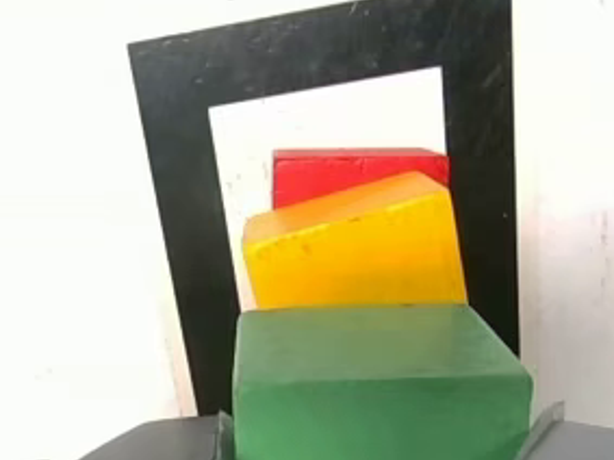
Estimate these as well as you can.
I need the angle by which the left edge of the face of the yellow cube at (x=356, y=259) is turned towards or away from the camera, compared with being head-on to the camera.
towards by 4°
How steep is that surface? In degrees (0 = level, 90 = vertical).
8°
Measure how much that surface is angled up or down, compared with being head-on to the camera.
down by 2°
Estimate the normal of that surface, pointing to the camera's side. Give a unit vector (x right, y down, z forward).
x=0.02, y=0.01, z=-1.00
